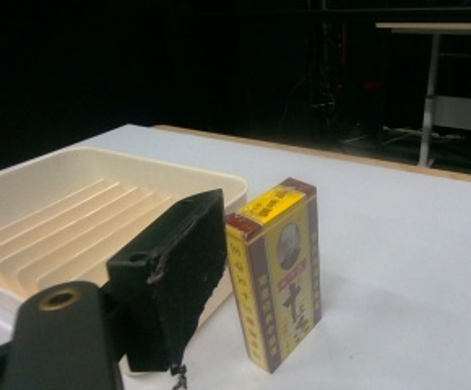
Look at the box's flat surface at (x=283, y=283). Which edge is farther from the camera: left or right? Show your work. Normal (right, down, forward): (0.63, 0.31, -0.71)
Result: The right edge
